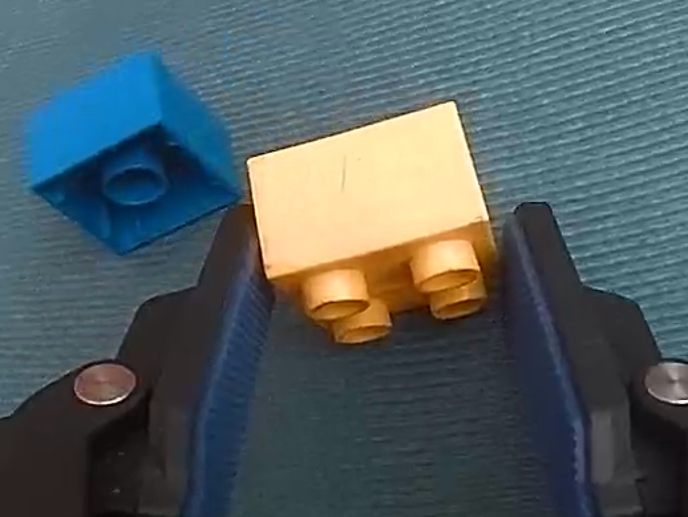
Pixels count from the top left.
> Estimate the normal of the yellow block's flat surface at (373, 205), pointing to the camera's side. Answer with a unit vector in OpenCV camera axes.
x=-0.17, y=-0.24, z=-0.96
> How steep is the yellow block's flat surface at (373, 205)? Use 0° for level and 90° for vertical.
16 deg
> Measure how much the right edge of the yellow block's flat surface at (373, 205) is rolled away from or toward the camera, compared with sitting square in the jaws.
8 deg toward
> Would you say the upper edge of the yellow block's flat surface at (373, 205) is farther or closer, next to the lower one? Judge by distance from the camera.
Farther
